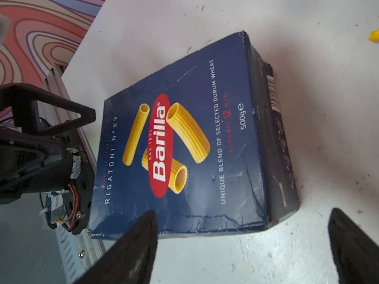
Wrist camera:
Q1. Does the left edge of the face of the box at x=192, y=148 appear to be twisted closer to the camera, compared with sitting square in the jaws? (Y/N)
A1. N

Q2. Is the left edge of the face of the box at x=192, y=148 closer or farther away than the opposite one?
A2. farther away

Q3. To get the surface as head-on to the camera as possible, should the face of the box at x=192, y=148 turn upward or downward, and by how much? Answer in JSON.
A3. {"turn": "down", "degrees": 7}

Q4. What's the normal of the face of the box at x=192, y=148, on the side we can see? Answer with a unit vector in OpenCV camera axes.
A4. [-0.69, -0.12, -0.72]

